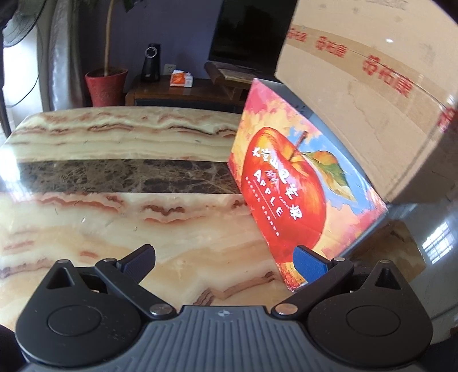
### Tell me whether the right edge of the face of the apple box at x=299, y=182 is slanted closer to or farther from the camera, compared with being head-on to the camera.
Closer to the camera

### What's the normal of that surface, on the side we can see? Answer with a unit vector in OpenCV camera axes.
(-0.91, 0.07, -0.41)

